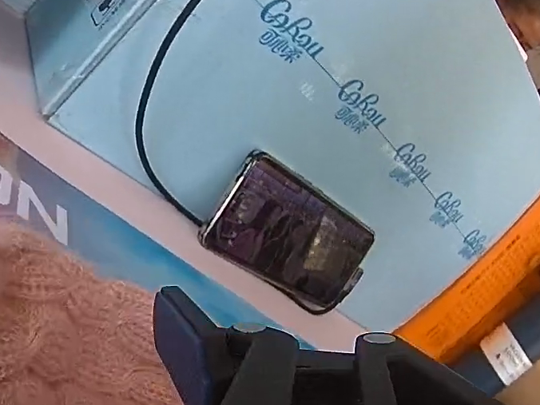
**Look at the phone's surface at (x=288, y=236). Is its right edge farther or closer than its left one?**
farther

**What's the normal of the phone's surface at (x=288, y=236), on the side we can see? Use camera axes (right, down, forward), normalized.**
(0.56, 0.40, -0.73)

